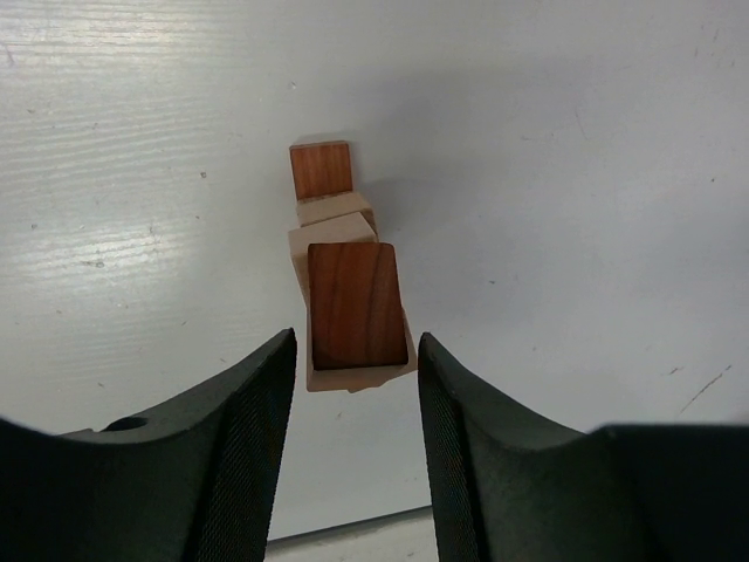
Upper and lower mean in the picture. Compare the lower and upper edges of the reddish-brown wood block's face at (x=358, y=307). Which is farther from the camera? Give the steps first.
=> Normal (right, down, forward): (0.16, -0.32, -0.94)
Result: the upper edge
